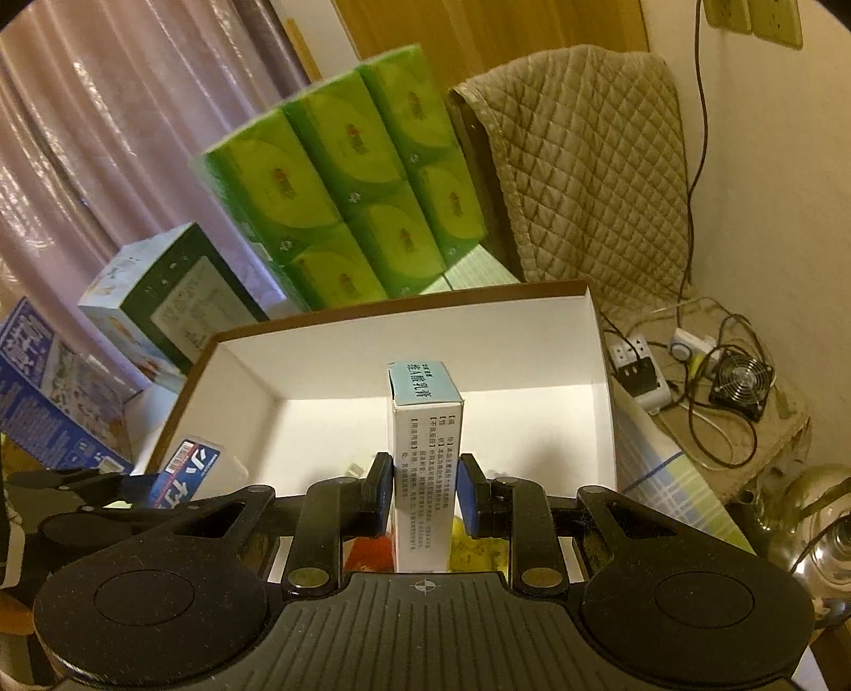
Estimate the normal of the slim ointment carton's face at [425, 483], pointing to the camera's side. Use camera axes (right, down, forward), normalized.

[0.14, 0.39, -0.91]

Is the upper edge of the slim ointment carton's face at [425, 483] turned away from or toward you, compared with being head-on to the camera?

toward

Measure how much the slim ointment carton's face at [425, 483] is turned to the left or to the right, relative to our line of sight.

11 deg right

